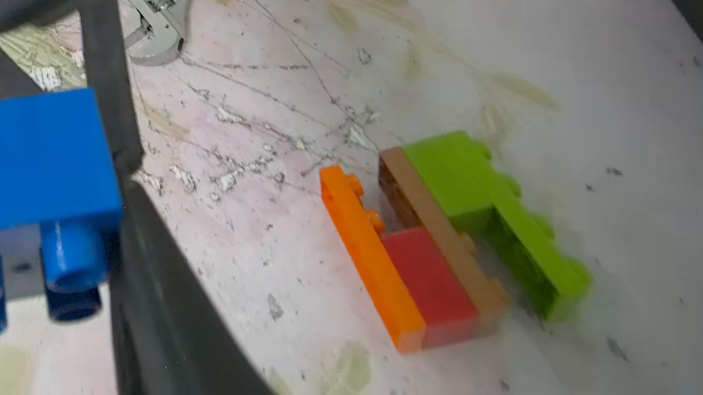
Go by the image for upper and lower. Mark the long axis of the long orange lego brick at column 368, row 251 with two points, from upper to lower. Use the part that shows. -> column 328, row 167 and column 416, row 352
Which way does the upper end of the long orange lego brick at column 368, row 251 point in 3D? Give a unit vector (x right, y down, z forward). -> x=-0.35, y=-0.87, z=0.34
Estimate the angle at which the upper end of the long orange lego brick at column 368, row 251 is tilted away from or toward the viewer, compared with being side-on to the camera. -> Away by 17 degrees
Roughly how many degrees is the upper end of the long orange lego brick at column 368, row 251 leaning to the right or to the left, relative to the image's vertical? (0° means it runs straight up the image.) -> Left by 25 degrees
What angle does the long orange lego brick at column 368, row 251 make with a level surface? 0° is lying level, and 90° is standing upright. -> 0 degrees
